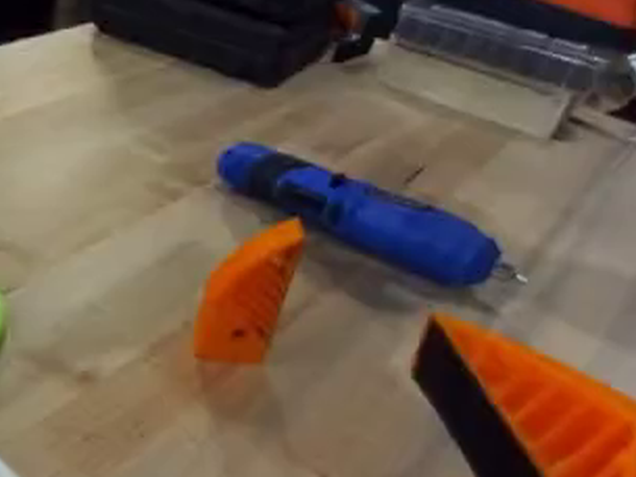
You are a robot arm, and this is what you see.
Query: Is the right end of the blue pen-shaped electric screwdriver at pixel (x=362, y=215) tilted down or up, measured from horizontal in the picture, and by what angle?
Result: 23° down
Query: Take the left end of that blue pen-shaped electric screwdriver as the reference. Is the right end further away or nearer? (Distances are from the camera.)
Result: nearer
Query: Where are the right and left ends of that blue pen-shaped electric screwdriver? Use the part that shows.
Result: (x=519, y=283) and (x=221, y=155)
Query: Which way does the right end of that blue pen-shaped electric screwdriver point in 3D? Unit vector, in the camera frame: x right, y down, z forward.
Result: [0.87, 0.42, -0.26]
